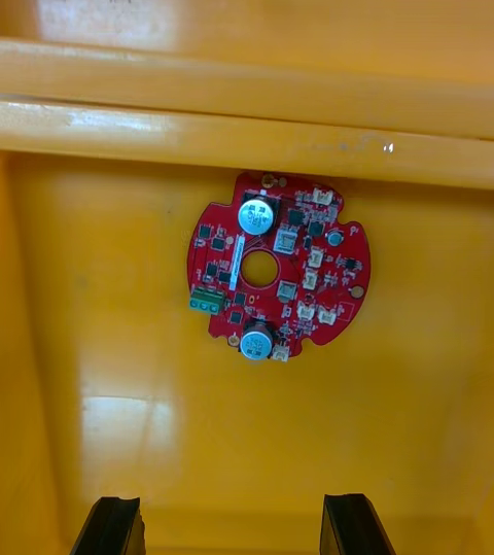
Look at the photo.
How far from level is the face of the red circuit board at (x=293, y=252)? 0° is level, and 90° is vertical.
8°.
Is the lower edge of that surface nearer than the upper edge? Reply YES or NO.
NO
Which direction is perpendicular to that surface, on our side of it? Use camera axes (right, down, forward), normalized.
[-0.10, 0.25, -0.96]
